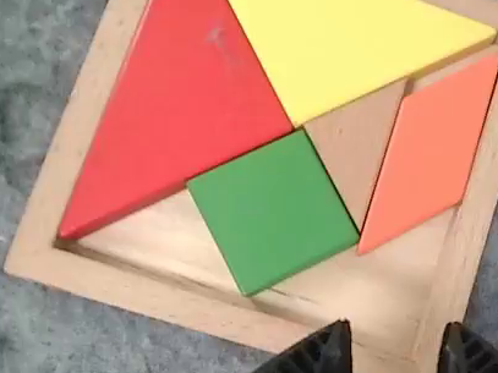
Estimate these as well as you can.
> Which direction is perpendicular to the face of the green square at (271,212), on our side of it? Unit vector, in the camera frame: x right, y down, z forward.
(-0.12, -0.21, -0.97)
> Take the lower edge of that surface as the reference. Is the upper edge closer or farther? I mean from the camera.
Farther.
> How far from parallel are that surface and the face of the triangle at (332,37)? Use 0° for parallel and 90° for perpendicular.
3°.
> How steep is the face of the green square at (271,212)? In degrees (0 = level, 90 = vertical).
0°.
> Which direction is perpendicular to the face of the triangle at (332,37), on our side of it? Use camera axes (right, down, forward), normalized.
(-0.12, -0.17, -0.98)
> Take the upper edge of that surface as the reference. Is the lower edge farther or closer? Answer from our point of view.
Closer.
